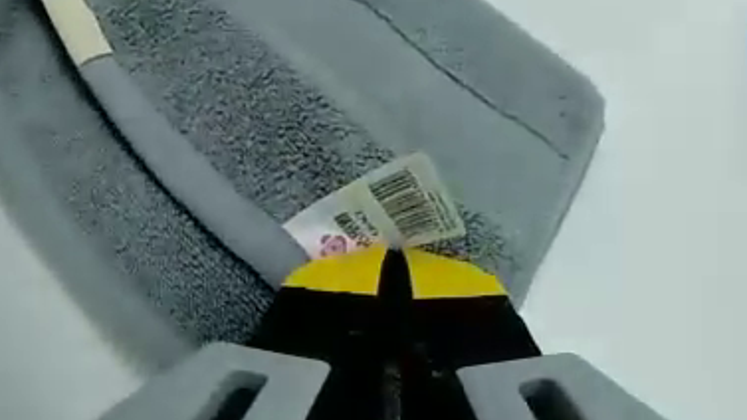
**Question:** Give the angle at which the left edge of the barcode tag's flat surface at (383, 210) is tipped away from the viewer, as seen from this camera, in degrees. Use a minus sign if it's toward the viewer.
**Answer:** -6

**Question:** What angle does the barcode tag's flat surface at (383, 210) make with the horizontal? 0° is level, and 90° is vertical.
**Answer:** 16 degrees

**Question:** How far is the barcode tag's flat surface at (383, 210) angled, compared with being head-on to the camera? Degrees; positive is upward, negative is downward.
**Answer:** 6

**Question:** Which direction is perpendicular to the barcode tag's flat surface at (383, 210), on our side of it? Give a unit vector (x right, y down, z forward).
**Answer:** x=0.08, y=-0.10, z=-0.99

